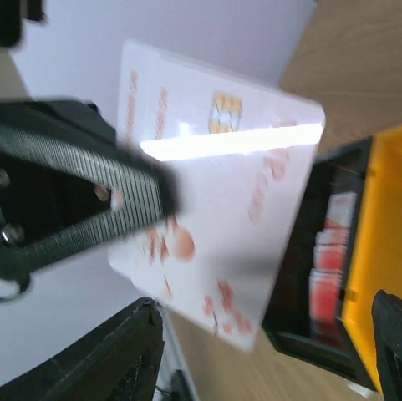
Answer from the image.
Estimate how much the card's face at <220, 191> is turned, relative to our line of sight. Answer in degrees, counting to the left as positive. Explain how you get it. Normal (right, down, forward): (-0.61, 0.27, -0.75)
Result: 36
